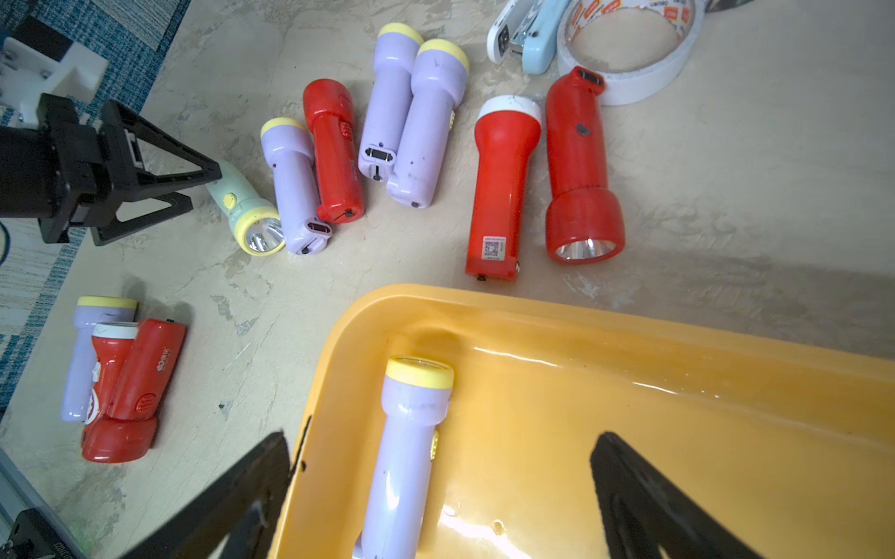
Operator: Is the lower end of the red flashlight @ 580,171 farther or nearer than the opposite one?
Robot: Nearer.
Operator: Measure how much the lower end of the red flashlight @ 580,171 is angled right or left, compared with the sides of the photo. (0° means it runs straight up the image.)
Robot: 5 degrees right.
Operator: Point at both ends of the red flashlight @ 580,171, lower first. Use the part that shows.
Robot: 588,262 and 570,68
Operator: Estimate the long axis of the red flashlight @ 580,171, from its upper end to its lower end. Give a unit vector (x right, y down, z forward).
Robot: [-0.03, 0.96, -0.26]
